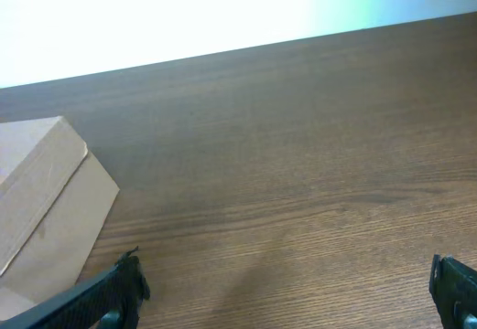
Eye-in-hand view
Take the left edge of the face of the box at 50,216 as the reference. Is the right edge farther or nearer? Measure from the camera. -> farther
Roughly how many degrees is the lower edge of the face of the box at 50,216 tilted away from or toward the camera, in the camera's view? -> 3° toward
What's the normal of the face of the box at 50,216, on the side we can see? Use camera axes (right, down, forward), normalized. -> (0.98, -0.08, -0.17)
